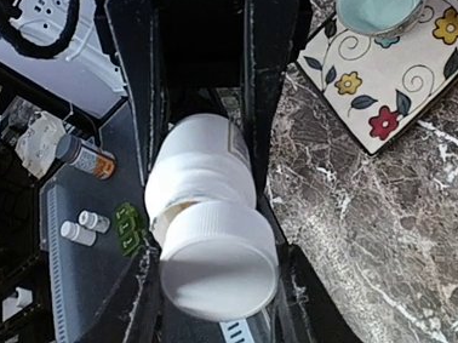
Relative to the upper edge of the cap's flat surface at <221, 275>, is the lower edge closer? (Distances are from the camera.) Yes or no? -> No
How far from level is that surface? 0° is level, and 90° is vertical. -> 59 deg
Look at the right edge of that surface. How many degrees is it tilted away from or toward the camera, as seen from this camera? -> Toward by 1 deg
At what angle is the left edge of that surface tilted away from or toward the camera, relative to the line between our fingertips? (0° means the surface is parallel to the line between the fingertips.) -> Away by 1 deg
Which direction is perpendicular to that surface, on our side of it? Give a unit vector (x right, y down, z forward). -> (0.01, 0.43, -0.90)
